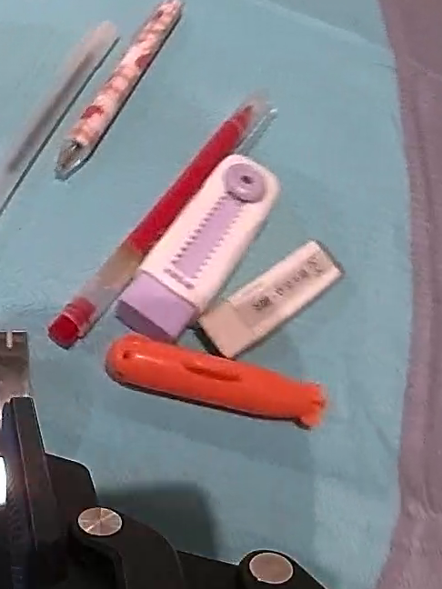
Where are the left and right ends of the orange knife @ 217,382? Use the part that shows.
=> 108,352 and 325,411
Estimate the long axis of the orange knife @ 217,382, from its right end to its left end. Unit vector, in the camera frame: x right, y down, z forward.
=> (-0.93, -0.27, -0.26)
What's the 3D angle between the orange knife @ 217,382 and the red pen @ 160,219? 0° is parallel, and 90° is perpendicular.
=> 66 deg
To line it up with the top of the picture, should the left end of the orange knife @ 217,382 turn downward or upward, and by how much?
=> turn it 15 deg down
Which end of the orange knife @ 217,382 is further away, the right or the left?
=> right
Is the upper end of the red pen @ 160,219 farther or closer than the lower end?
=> farther
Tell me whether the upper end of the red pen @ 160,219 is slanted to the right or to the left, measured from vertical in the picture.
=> right
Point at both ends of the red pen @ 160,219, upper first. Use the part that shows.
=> 261,93 and 54,342
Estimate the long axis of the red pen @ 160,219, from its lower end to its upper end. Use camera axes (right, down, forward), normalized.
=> (0.47, -0.67, 0.58)
